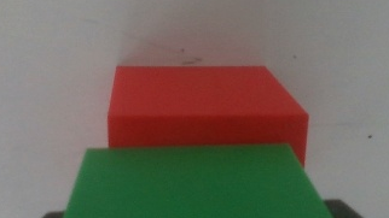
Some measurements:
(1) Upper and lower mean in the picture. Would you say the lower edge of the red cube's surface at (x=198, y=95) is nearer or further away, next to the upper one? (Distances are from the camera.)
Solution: nearer
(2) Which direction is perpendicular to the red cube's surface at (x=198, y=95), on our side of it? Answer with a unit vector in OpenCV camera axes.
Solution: x=0.06, y=-0.94, z=-0.34
